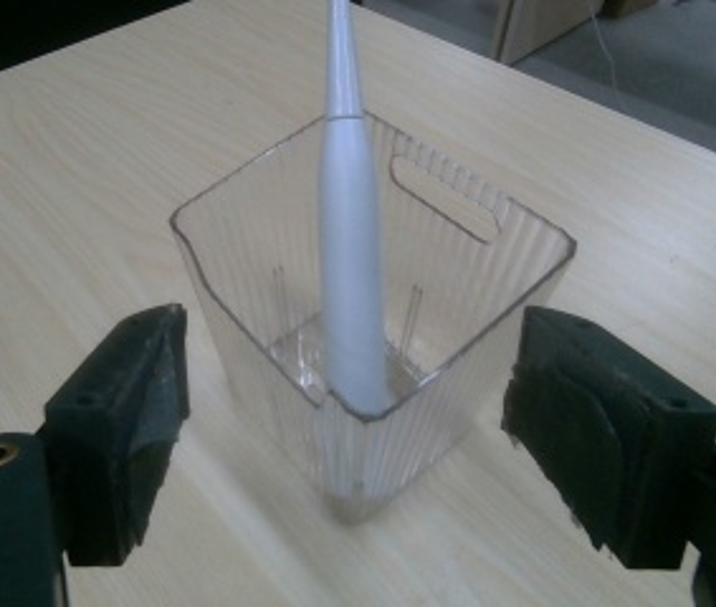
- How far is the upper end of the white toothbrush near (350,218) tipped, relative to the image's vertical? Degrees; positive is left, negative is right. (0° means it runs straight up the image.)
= 3
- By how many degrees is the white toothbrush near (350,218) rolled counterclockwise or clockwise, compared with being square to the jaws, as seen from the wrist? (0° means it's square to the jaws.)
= 3 degrees counterclockwise
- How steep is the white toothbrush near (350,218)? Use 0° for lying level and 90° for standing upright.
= 40 degrees
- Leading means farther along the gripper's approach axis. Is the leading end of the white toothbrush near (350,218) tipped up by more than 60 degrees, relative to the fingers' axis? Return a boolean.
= true
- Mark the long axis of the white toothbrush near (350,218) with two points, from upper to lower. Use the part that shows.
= (339,0) and (358,416)
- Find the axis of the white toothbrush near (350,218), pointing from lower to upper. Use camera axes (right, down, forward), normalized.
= [-0.04, -1.00, -0.03]
